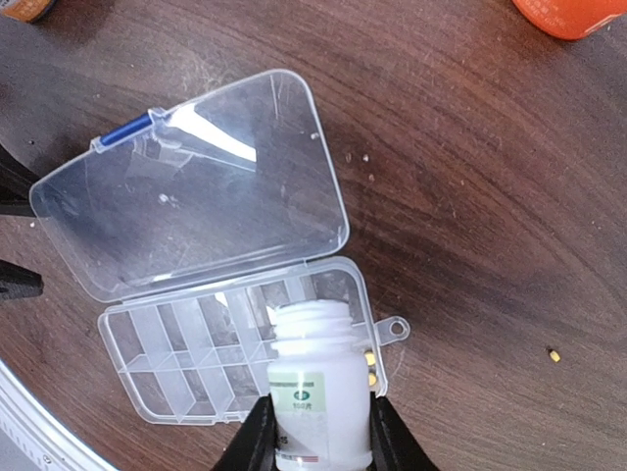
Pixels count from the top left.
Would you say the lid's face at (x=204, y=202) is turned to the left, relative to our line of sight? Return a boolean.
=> True
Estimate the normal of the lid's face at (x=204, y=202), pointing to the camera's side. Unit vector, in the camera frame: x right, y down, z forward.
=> [-0.13, 0.16, -0.98]
